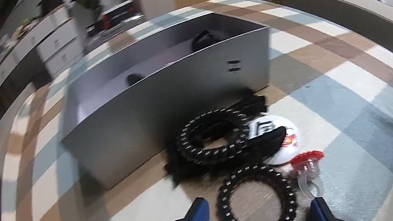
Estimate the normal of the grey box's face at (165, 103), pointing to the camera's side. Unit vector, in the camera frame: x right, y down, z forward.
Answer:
[0.48, 0.48, -0.73]
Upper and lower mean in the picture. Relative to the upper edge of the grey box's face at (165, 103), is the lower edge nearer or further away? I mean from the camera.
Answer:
Further away.
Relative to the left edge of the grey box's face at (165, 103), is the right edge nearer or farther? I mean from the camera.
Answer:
Farther.
